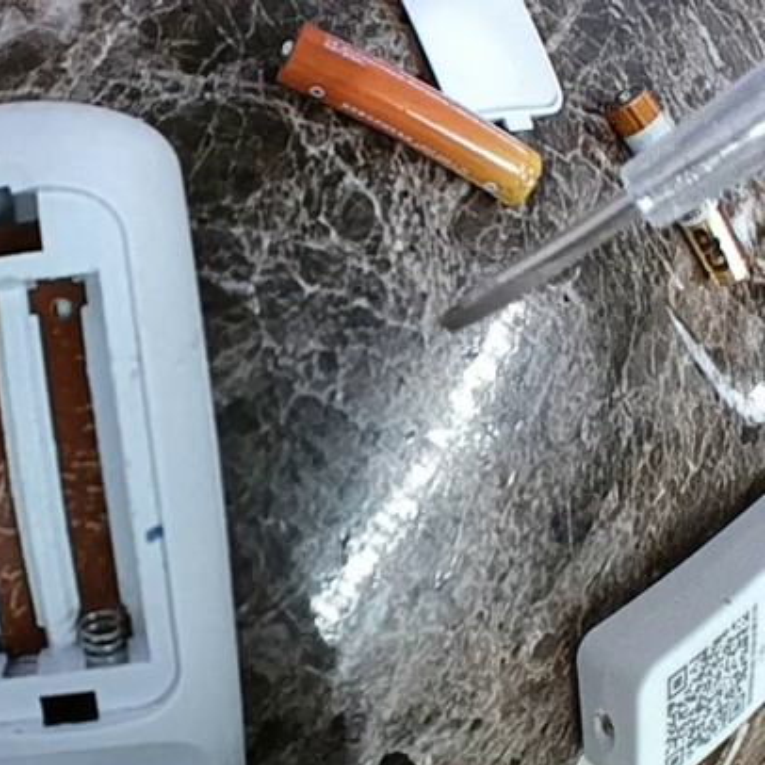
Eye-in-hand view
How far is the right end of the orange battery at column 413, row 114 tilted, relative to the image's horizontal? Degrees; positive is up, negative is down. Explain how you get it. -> Ends: right column 534, row 190; left column 286, row 48
Result: -30
